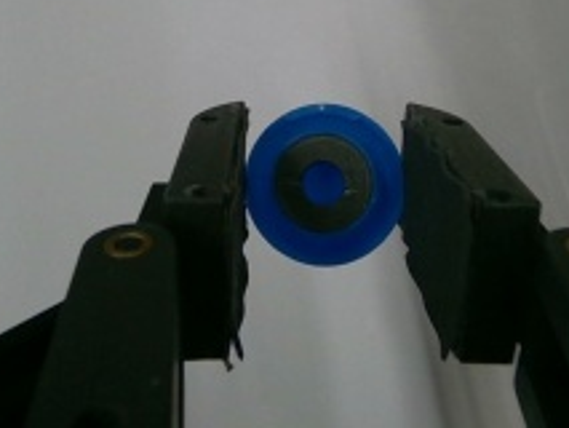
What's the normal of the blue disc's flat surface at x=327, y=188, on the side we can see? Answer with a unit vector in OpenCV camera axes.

[-0.01, 0.07, -1.00]

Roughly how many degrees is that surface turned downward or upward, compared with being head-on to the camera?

down by 2°

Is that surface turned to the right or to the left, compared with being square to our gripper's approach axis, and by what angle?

left by 3°

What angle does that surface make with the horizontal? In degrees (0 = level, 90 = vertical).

13°

